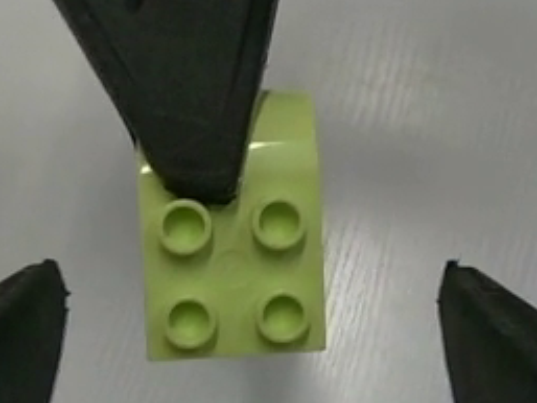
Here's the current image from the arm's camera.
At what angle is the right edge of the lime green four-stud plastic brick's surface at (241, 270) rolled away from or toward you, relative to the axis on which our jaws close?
Away from me by 1°
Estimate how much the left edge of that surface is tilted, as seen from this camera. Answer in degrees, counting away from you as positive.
2
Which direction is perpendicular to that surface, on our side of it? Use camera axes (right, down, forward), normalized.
x=0.00, y=0.00, z=-1.00
